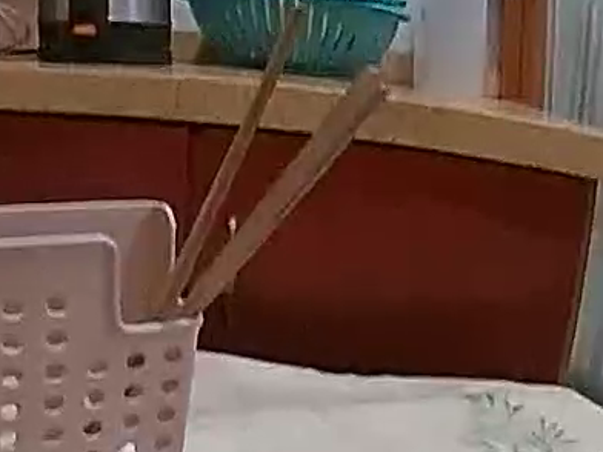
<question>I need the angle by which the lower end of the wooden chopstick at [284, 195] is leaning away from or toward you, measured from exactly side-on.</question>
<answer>11° away</answer>
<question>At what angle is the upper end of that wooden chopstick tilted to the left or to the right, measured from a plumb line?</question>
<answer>34° right</answer>
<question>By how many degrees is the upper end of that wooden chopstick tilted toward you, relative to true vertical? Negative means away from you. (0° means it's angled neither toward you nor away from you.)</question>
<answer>4</answer>
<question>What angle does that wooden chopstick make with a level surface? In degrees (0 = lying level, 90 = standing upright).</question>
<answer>56°</answer>
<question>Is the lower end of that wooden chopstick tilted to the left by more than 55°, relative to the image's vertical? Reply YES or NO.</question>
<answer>NO</answer>
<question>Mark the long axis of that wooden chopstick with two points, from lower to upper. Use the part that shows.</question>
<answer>[185, 313] and [380, 77]</answer>
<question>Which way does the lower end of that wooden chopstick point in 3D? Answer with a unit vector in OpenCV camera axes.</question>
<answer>[-0.65, 0.74, 0.19]</answer>
